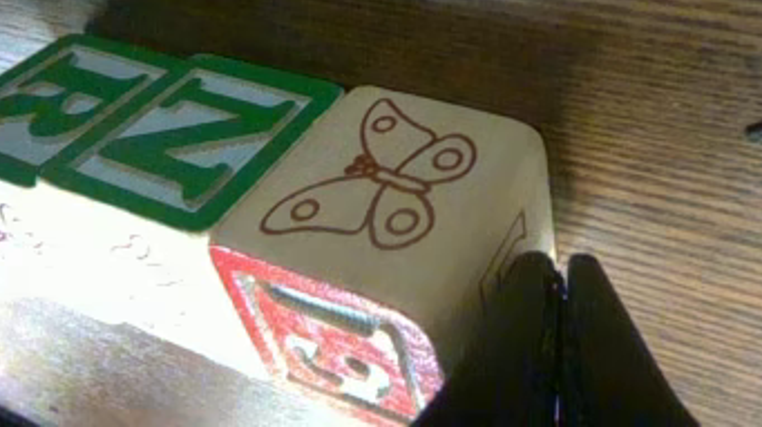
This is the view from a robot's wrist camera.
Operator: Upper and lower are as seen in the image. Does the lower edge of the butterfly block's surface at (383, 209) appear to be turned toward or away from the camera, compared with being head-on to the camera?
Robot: Toward
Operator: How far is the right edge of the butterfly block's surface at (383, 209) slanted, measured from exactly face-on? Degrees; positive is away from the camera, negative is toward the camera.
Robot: -16
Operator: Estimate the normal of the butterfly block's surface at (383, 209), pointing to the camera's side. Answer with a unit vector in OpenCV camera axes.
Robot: [-0.21, -0.63, -0.75]
